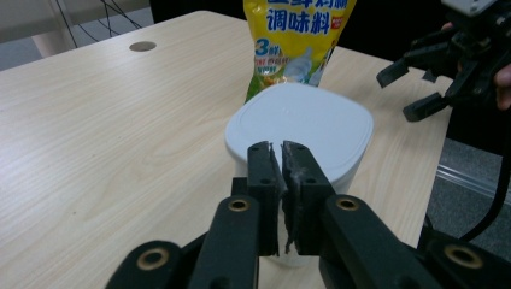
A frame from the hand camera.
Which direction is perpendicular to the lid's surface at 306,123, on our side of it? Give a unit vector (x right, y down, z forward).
x=0.03, y=-0.71, z=-0.70

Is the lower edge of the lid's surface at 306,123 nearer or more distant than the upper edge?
nearer

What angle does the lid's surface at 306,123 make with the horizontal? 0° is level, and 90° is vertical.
3 degrees

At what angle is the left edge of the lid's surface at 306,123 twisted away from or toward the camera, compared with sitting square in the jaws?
toward by 2 degrees

